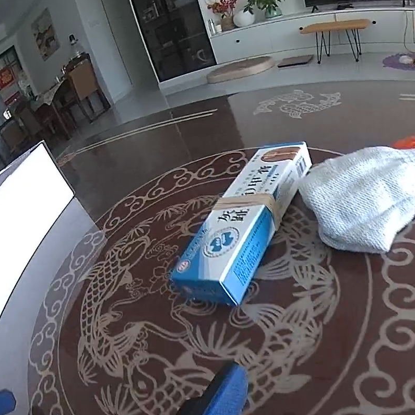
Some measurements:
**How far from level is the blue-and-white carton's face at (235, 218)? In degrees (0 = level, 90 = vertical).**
1°

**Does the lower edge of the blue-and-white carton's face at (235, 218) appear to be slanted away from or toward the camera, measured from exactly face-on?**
toward

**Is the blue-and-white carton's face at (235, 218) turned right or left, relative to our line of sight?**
left

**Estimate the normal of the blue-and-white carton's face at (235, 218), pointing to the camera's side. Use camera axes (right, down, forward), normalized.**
(-0.42, -0.75, -0.52)

